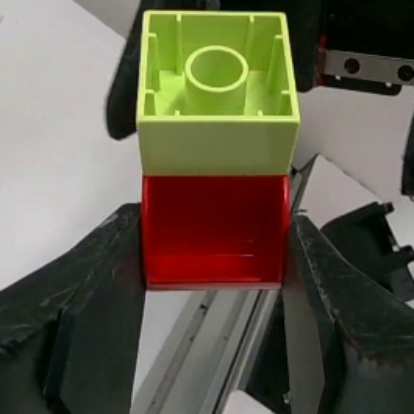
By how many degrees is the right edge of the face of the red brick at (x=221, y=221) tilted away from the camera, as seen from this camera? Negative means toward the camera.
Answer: 2
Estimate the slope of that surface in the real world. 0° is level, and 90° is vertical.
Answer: 79°
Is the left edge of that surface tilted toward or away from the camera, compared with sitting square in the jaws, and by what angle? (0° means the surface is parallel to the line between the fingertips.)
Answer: 4° toward
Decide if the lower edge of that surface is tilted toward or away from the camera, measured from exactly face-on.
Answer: away
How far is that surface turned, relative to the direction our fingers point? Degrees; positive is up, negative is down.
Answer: 22
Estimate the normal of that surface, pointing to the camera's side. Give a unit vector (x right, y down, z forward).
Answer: x=0.01, y=0.55, z=-0.84
